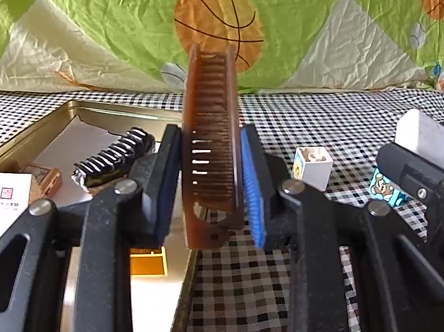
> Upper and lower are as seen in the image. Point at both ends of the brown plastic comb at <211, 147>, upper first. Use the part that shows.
<209, 44> and <213, 249>
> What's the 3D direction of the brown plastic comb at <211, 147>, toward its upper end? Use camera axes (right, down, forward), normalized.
[-0.03, -0.97, 0.26]
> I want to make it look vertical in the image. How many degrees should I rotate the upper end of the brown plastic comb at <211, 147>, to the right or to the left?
Turn it to the right by 1 deg.
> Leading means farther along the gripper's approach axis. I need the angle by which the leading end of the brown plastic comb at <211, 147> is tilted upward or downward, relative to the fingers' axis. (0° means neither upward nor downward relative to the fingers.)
Upward by 38 deg.
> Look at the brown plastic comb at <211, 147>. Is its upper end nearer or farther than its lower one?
Farther.
